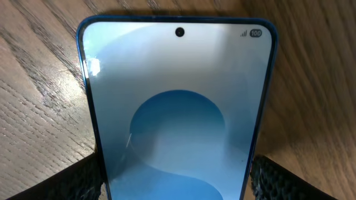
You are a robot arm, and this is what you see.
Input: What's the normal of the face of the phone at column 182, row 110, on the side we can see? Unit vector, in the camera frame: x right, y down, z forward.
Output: x=0.07, y=0.36, z=-0.93
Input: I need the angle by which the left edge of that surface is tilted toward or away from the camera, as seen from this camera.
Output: 5° toward
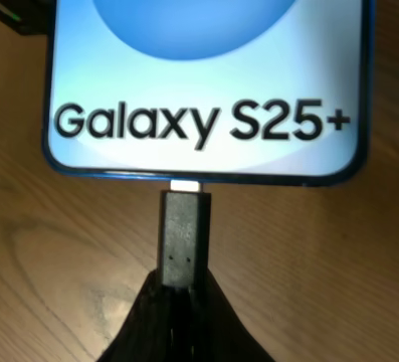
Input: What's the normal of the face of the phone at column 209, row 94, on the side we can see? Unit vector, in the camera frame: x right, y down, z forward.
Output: x=-0.09, y=-0.02, z=-1.00
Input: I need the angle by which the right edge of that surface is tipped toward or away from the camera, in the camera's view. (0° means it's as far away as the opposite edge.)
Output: 4° toward
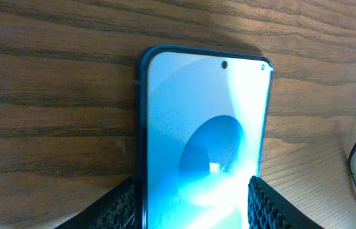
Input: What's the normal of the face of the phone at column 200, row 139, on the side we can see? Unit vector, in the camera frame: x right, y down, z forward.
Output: x=0.43, y=0.18, z=-0.89
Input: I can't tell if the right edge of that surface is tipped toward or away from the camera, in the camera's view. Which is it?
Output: away
